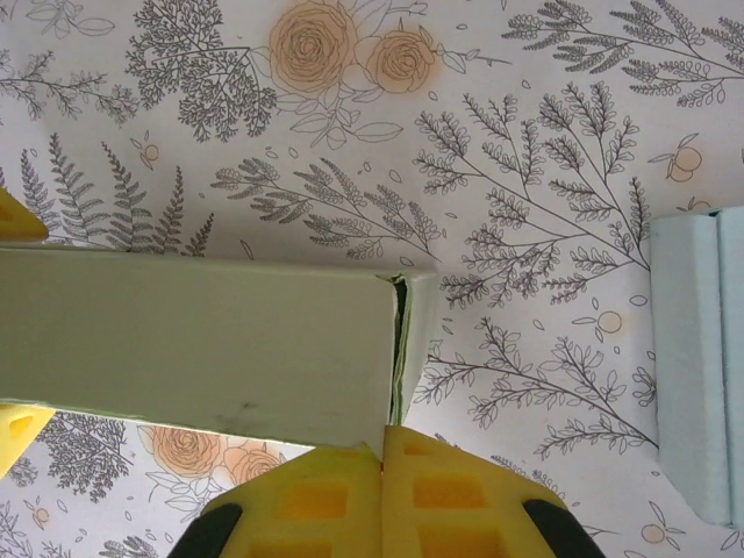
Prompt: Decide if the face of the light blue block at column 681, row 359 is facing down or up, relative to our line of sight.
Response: Down

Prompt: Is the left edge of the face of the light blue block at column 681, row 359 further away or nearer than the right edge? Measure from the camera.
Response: Further away

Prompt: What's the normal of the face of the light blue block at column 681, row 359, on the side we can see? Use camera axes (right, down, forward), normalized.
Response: (-0.97, 0.07, 0.23)

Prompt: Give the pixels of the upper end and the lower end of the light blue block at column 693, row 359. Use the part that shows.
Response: column 689, row 212 and column 698, row 520

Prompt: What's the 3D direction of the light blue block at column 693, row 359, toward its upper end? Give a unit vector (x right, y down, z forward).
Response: (-0.07, -1.00, -0.06)

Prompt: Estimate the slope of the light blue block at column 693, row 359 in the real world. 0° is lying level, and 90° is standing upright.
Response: 1°

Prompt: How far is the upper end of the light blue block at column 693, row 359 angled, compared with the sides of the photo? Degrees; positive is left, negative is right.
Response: 2

